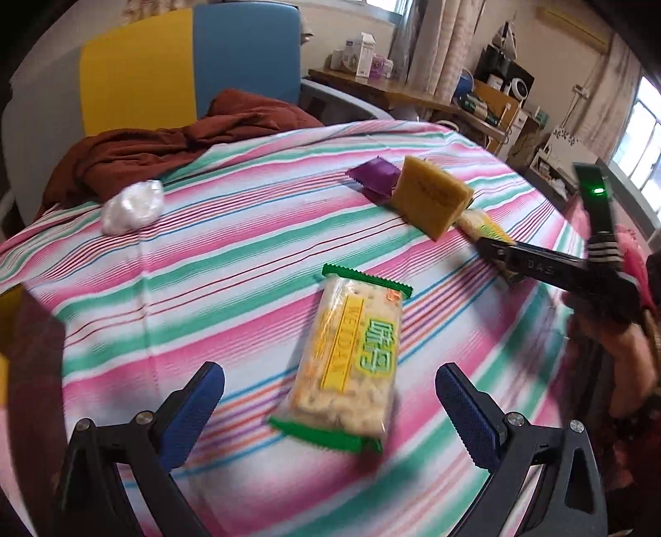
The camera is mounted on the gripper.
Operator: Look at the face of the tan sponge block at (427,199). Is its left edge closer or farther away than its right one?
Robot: farther away
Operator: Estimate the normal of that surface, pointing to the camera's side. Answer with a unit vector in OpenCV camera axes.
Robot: [-0.66, 0.31, -0.68]
